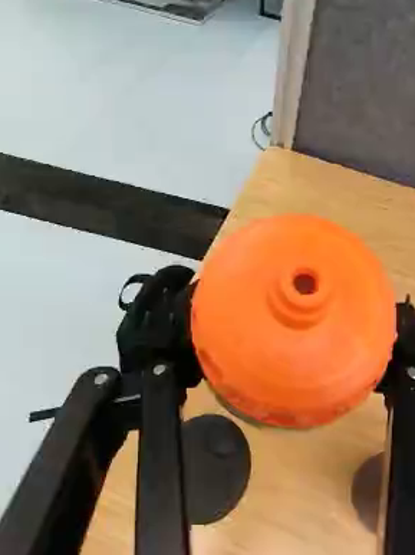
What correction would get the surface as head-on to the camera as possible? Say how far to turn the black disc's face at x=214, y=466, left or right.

Turn it 3° right

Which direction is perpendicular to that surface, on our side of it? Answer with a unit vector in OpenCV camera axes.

x=-0.08, y=-0.46, z=-0.88

